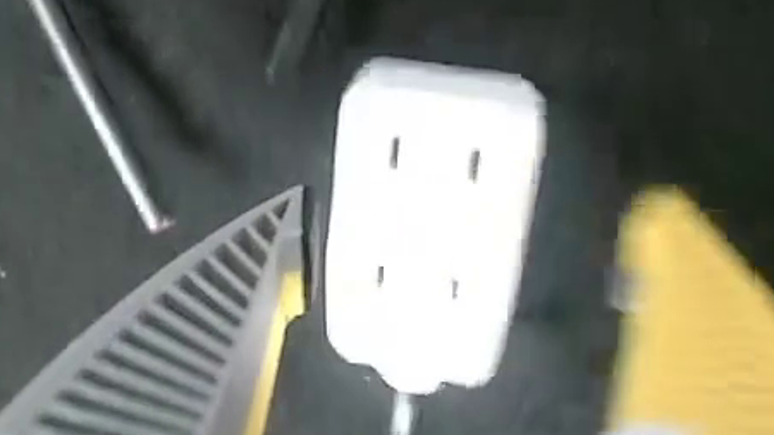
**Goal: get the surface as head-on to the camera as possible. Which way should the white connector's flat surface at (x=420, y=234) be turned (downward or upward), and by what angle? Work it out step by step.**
Normal (right, down, forward): x=-0.14, y=0.38, z=-0.91
Result: turn it 24 degrees up

